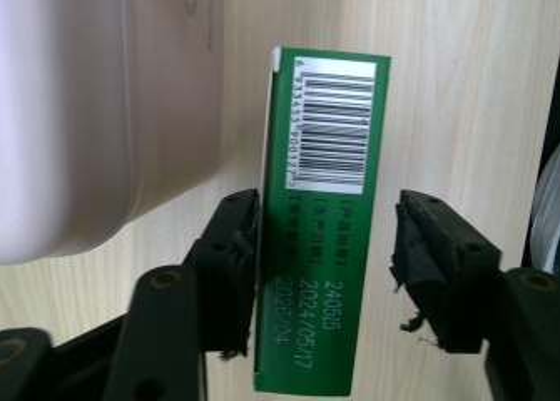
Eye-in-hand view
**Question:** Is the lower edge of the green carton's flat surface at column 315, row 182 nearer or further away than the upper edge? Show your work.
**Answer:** Normal (right, down, forward): x=-0.10, y=0.20, z=-0.97
Result: Further away.

